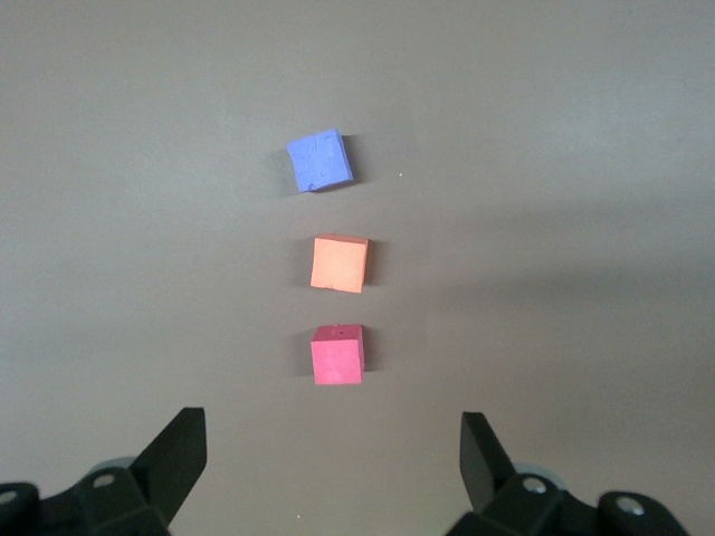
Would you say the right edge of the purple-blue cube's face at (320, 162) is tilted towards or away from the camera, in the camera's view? Towards the camera.
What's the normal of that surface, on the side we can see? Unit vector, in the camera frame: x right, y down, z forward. x=-0.09, y=0.16, z=-0.98
